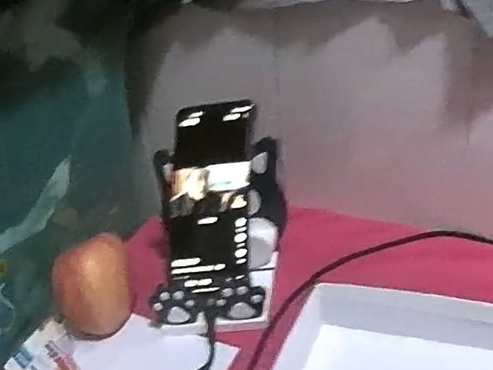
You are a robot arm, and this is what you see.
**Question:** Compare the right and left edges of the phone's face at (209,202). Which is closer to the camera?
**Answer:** Right

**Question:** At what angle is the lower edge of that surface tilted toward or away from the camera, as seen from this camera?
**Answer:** Toward by 9°

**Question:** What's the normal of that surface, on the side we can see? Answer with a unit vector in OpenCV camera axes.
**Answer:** (-0.23, -0.19, -0.95)

